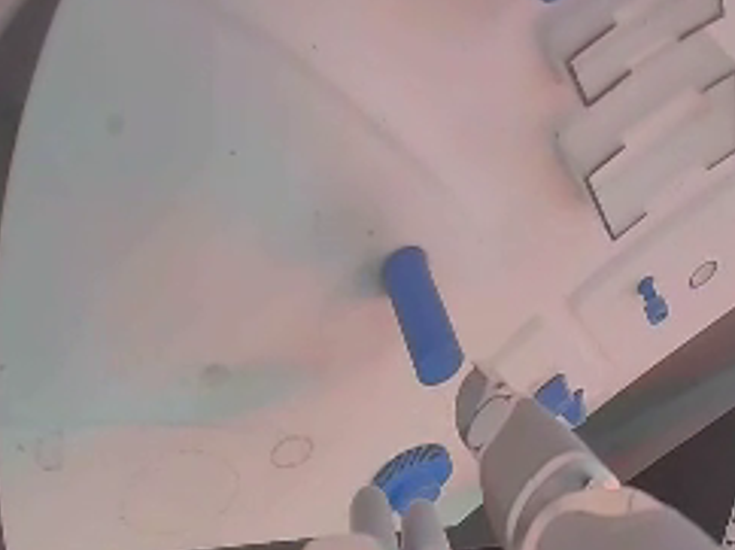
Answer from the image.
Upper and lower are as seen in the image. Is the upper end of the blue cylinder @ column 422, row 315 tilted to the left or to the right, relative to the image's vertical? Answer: Left.
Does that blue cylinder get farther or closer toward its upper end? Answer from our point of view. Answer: Farther.
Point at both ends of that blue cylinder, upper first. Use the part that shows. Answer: column 397, row 250 and column 446, row 379
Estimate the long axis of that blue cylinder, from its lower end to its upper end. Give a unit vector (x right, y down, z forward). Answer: x=-0.27, y=-0.65, z=0.71
